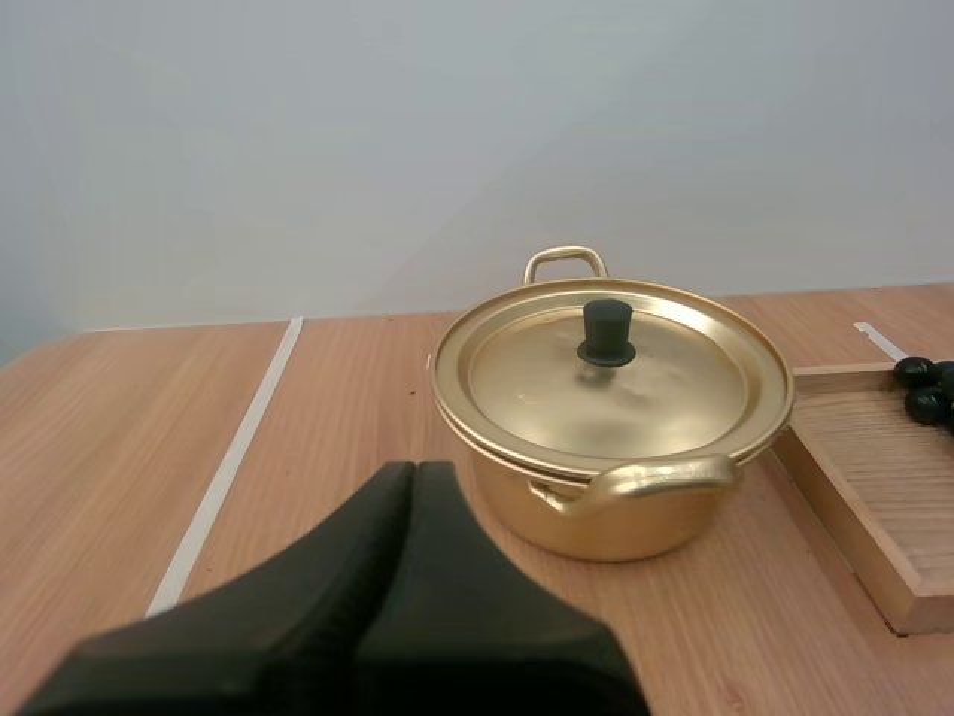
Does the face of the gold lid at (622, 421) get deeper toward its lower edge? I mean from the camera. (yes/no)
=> no
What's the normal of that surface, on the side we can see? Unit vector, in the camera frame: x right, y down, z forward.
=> x=-0.06, y=-0.84, z=-0.55
